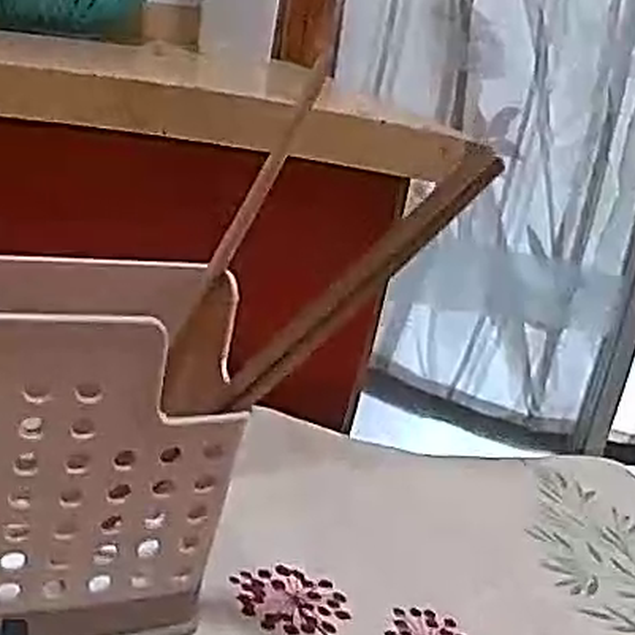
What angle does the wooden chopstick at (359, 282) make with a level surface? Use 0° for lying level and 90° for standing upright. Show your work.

Ends: right (494, 152); left (220, 411)
Axis, left to right (right, down, forward): (0.71, -0.65, -0.27)
Up: (0.22, -0.93, -0.29)
Result: 57 deg.

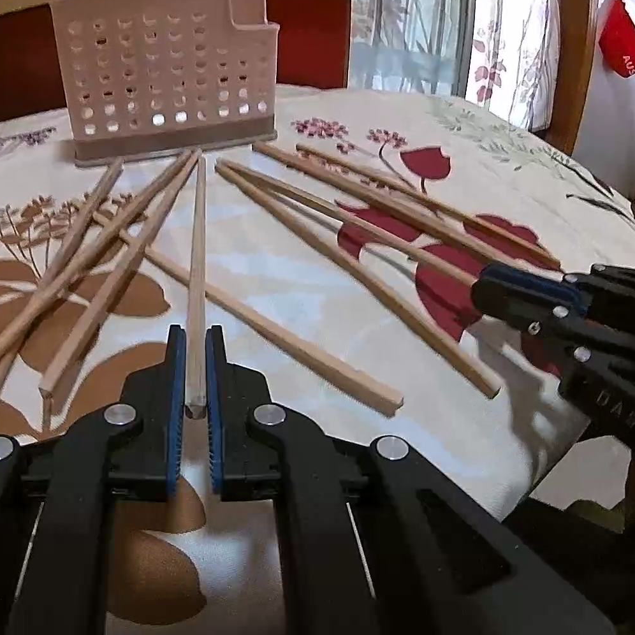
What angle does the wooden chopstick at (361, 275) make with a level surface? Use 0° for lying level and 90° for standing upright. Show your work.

Ends: left (216, 165); right (496, 393)
Axis, right to left (right, down, forward): (-0.64, -0.62, 0.45)
Up: (0.15, -0.68, -0.72)
Result: 0 deg.

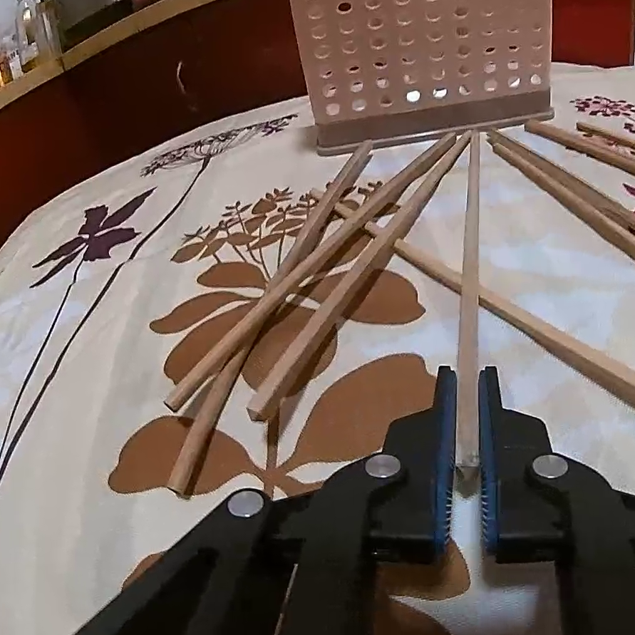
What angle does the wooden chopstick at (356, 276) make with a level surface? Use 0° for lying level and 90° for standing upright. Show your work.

Ends: lower (253, 419); upper (469, 138)
Axis, upper to lower (right, down, forward): (-0.52, 0.67, -0.54)
Up: (-0.29, -0.70, -0.65)
Result: 2 deg.

